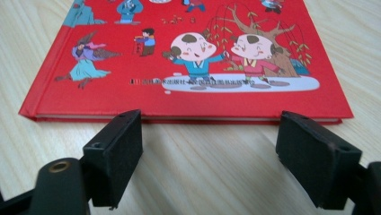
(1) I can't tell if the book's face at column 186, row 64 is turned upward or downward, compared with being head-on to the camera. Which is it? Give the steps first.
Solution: Normal (right, down, forward): [0.00, -0.48, -0.88]
Result: up
